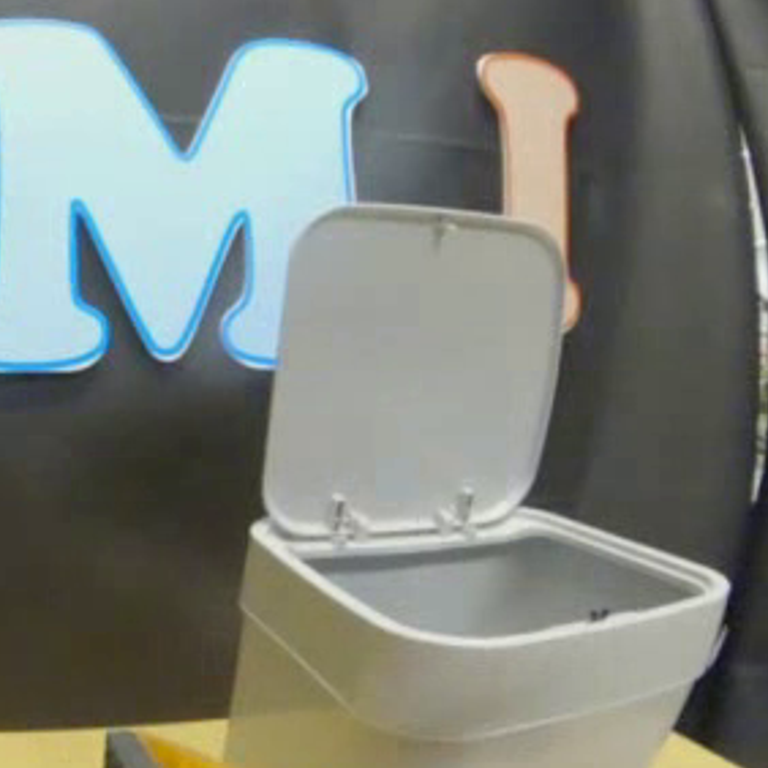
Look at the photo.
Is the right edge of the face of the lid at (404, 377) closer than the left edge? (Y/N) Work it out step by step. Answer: Normal (right, down, forward): x=0.49, y=0.16, z=-0.86
Result: N
